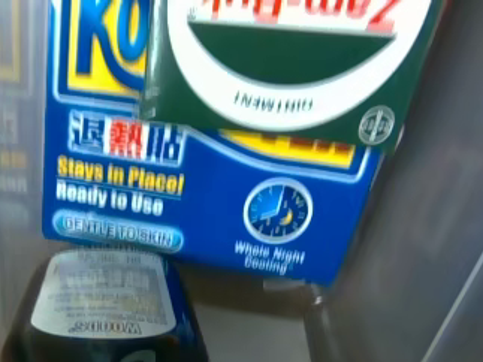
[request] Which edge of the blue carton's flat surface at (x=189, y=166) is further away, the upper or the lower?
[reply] lower
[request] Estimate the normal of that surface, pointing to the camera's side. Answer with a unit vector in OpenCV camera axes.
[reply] x=0.06, y=0.31, z=-0.95
